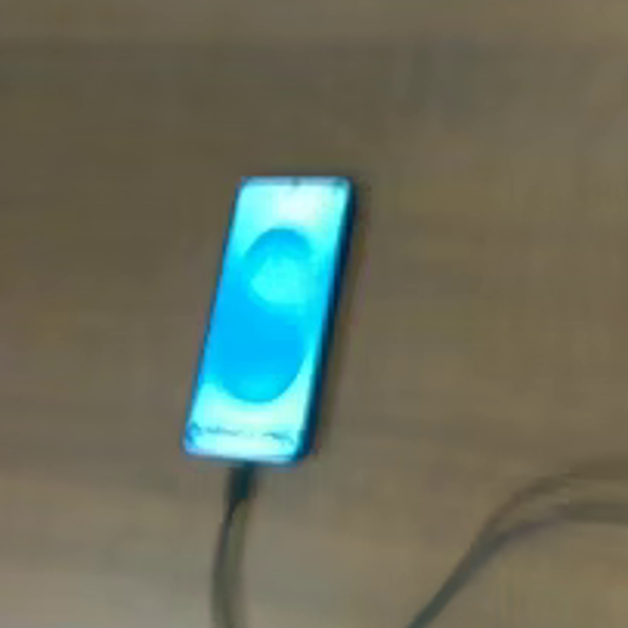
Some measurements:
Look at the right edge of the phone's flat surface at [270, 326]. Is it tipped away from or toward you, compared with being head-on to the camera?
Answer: toward me
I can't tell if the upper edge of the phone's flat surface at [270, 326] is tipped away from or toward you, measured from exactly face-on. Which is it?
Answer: away from me
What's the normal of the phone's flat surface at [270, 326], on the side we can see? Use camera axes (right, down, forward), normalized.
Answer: (-0.54, -0.26, -0.80)
